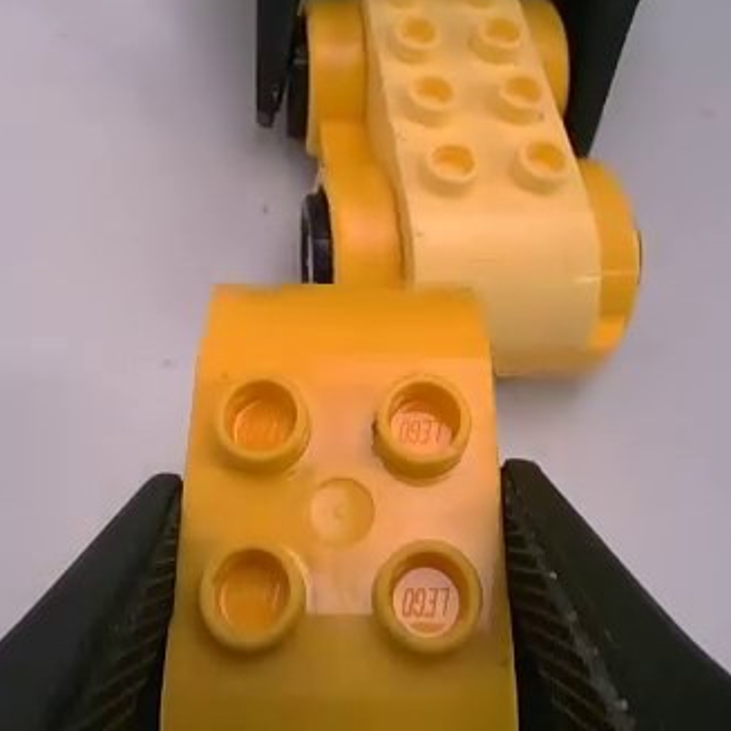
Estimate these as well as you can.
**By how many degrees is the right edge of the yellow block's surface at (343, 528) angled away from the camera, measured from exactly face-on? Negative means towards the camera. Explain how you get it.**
Normal (right, down, forward): (0.04, -0.34, -0.94)
Result: 1

